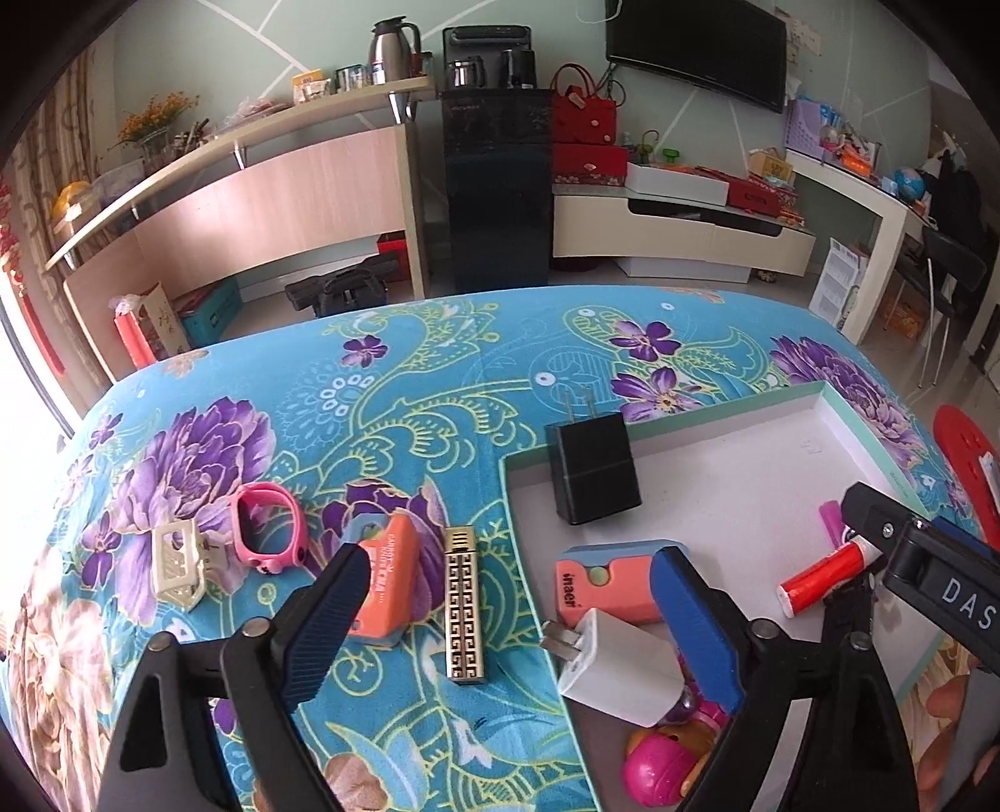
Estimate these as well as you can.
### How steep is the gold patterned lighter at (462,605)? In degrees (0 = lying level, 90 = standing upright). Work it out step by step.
Ends: upper (462,525); lower (464,684)
Axis, lower to upper (right, down, forward): [-0.04, -0.66, 0.75]
Up: [-0.04, -0.71, -0.71]
Result: 3°

